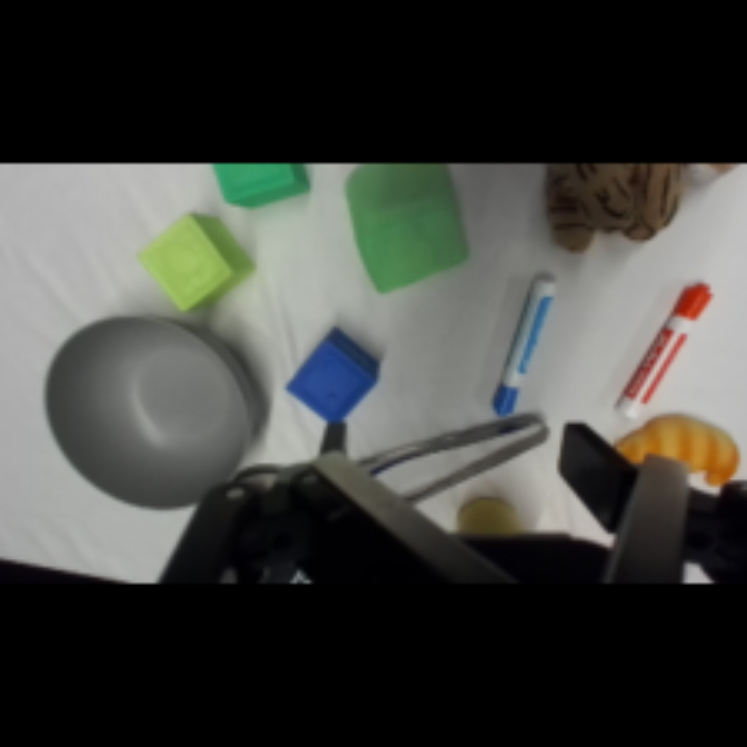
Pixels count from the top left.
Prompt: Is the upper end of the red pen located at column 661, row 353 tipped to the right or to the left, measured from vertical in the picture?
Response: Right

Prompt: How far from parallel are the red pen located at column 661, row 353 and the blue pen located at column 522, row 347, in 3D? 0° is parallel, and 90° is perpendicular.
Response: 7 degrees

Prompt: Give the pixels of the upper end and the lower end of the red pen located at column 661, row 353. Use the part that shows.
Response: column 702, row 284 and column 625, row 415

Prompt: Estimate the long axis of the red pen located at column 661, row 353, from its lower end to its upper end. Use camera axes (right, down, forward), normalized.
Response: [0.34, -0.90, -0.27]

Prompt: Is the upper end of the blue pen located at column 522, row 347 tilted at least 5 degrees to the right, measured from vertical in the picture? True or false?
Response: True

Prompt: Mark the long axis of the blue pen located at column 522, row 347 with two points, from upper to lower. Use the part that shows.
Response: column 547, row 274 and column 498, row 415

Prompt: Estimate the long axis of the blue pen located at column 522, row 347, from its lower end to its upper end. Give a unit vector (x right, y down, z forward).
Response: [0.24, -0.94, -0.24]

